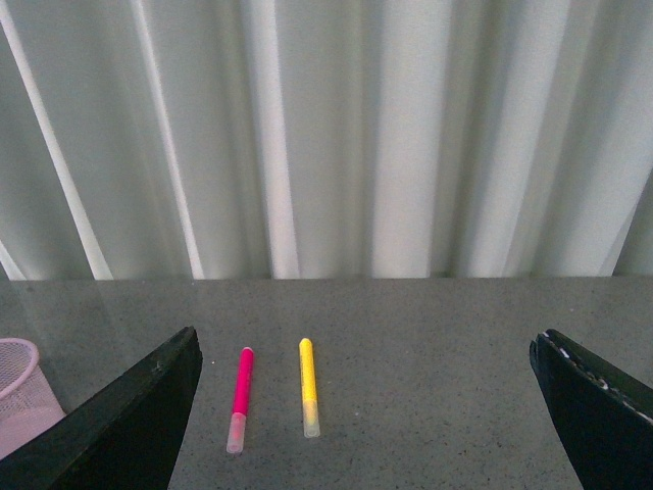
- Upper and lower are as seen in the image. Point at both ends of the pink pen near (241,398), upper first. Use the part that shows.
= (248,347) and (234,453)
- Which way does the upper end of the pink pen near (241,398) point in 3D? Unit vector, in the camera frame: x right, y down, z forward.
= [-0.07, -0.50, 0.86]
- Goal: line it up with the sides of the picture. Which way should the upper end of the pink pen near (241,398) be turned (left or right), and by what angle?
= Turn it left by 8 degrees
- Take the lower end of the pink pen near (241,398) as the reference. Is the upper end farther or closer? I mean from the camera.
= Farther
